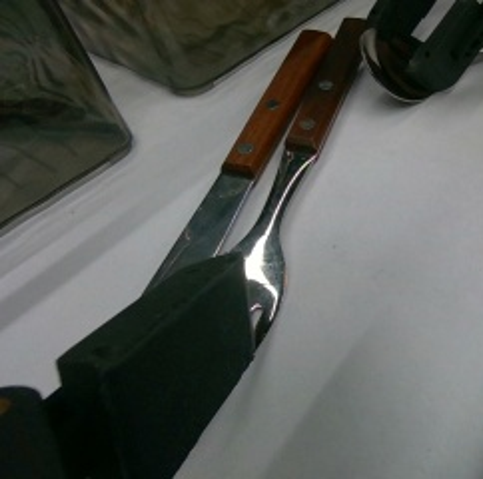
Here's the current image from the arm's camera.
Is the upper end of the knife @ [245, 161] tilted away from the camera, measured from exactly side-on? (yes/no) yes
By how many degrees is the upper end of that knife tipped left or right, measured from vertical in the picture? right by 30°
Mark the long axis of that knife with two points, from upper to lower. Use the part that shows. [322, 29] and [167, 296]
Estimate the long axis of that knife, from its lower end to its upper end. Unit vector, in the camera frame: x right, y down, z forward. [0.39, -0.82, 0.41]
